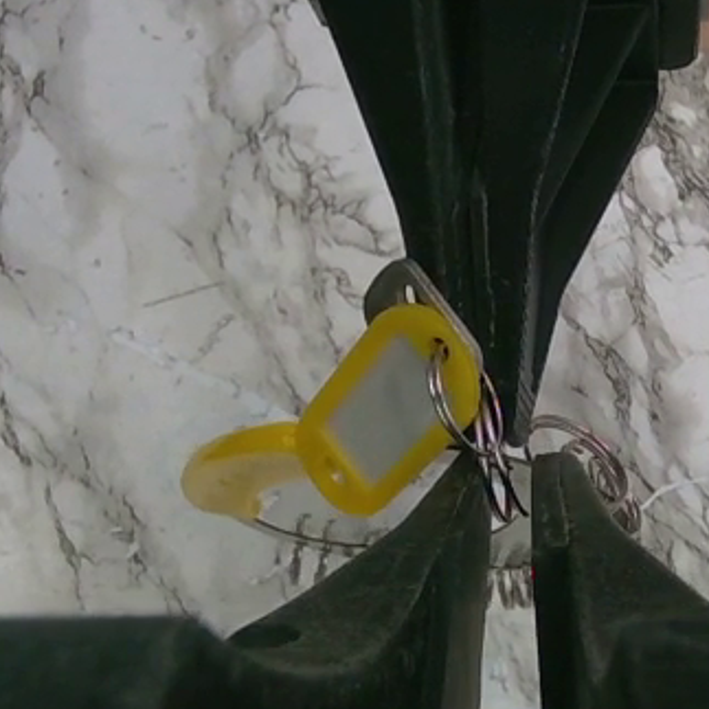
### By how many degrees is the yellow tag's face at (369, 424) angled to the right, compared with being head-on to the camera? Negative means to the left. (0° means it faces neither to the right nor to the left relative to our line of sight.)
-36

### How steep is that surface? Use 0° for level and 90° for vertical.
57 deg

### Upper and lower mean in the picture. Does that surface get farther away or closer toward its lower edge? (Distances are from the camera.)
farther away

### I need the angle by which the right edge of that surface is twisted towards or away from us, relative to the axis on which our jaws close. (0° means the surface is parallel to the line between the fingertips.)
23 deg towards us

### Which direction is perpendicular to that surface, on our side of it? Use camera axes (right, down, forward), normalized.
(-0.55, 0.35, -0.76)

